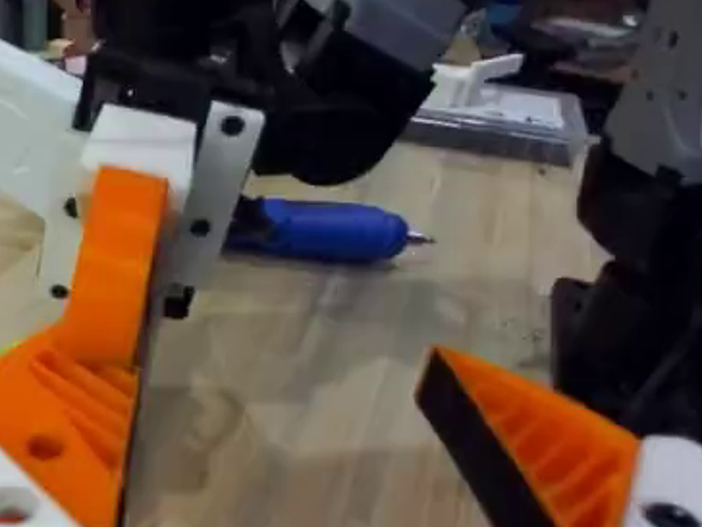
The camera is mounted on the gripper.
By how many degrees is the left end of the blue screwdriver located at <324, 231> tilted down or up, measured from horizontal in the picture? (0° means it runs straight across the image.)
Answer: 5° up
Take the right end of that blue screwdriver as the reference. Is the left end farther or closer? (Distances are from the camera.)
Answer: closer
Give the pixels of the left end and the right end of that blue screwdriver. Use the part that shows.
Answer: <226, 223> and <429, 239>
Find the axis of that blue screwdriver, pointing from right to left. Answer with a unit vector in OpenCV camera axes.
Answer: (-0.98, -0.11, -0.18)
